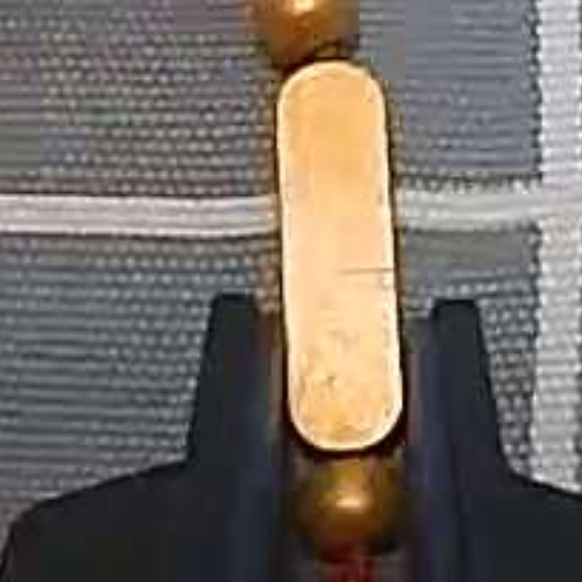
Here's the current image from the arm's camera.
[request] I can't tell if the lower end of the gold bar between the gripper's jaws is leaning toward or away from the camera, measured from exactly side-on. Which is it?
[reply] Toward.
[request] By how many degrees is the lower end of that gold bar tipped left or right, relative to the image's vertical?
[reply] Right by 3 degrees.
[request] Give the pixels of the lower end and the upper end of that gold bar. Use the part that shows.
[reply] x=347, y=453 and x=329, y=60
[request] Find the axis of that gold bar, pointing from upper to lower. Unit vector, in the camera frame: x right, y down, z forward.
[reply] x=0.02, y=0.85, z=-0.52
